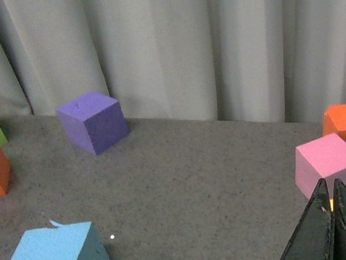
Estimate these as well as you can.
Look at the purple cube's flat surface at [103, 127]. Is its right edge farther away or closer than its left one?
Farther away.

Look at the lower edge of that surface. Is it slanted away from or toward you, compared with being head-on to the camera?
Away from me.

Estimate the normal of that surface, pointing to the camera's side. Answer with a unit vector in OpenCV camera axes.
x=0.72, y=0.24, z=-0.65

